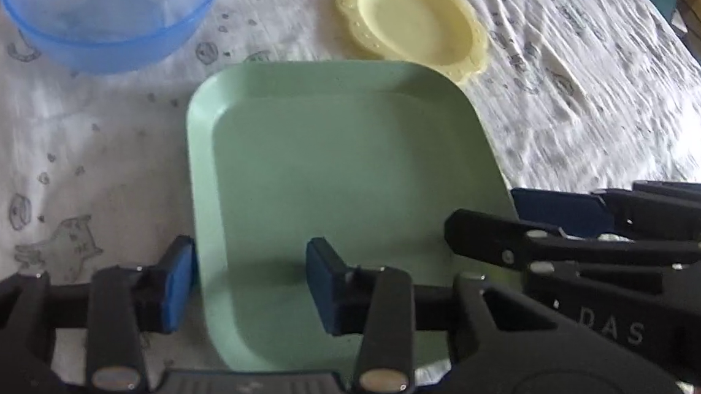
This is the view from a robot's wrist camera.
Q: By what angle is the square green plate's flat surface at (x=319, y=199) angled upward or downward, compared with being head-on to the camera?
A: 22° upward
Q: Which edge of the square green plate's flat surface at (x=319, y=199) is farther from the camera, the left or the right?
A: the right edge
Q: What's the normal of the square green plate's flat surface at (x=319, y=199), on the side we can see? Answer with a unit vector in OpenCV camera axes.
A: x=0.31, y=-0.37, z=-0.88
